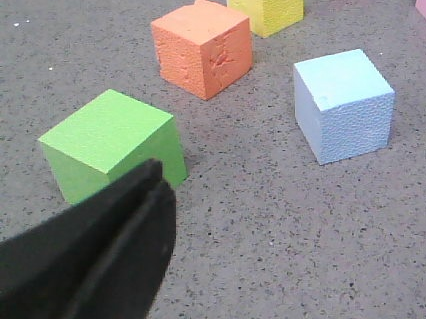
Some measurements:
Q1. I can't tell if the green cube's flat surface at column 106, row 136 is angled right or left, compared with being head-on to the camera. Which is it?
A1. Left

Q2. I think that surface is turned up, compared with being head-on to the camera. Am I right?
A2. Yes

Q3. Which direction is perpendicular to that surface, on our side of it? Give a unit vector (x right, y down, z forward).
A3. x=-0.13, y=-0.69, z=-0.72

